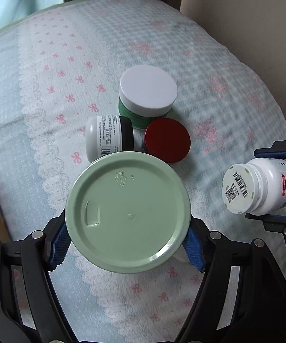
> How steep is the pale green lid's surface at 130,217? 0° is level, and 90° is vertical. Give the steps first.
Normal (right, down, forward): x=0.14, y=-0.18, z=-0.97
Up: x=0.15, y=-0.19, z=-0.97
Result: 1°
